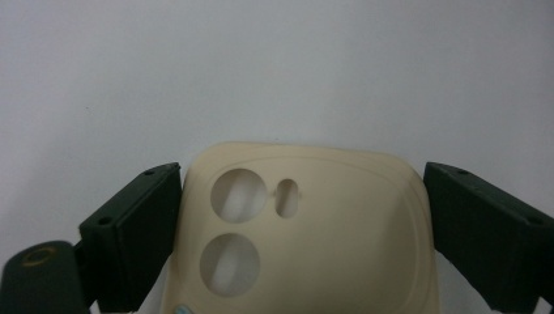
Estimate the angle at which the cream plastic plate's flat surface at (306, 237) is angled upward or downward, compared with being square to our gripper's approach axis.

33° up

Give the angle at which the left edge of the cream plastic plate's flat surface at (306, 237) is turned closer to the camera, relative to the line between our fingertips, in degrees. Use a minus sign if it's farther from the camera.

-3

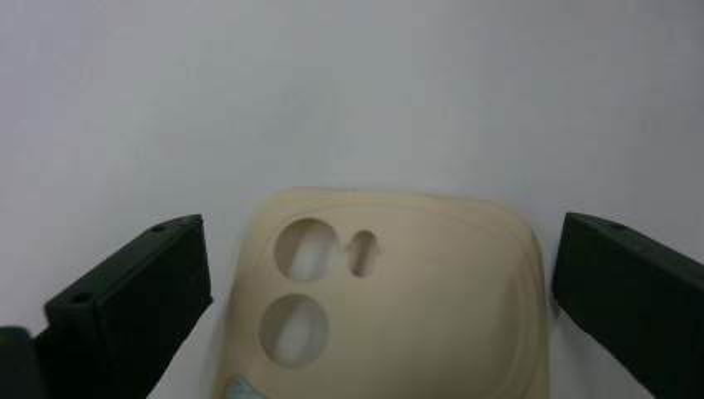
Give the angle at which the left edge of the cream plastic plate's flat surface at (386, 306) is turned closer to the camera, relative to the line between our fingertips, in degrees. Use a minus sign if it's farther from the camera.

-6

